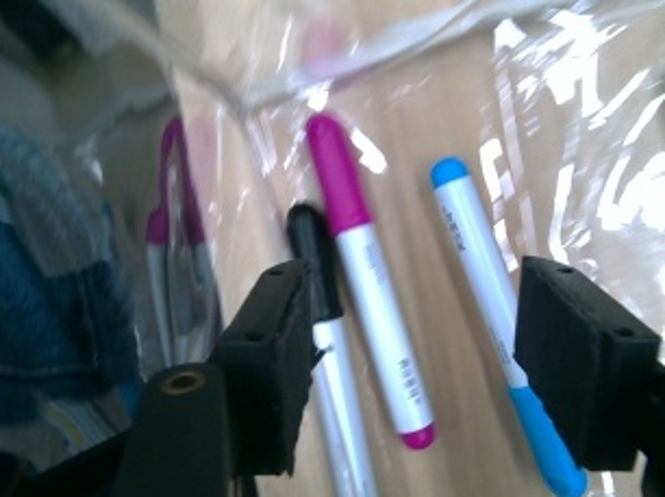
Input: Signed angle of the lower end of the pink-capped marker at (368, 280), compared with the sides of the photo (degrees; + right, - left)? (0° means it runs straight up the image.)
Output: 17
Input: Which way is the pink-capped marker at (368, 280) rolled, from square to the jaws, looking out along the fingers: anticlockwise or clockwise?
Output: Anticlockwise.
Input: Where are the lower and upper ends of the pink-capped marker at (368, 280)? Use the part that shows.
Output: (421, 449) and (317, 115)
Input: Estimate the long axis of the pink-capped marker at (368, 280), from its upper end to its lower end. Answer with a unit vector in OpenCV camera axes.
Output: x=0.29, y=0.95, z=-0.10
